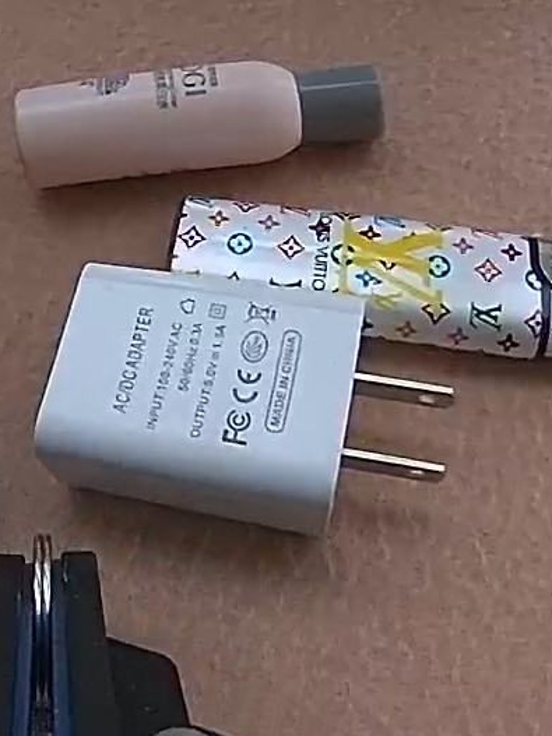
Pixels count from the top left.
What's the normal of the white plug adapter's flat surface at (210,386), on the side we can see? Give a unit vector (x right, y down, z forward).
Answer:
[-0.02, -0.40, -0.92]
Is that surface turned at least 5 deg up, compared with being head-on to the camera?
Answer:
Yes
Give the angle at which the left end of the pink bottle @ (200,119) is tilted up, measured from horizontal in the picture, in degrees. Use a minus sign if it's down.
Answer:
-8
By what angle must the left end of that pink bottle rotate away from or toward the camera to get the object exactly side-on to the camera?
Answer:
Turn it 5 deg away from the camera
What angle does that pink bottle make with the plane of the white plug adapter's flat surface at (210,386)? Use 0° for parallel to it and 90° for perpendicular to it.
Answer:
4 deg
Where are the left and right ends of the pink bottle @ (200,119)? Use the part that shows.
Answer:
(17,148) and (383,97)
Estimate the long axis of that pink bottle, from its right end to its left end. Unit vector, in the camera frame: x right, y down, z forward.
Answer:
[-0.98, 0.14, -0.12]
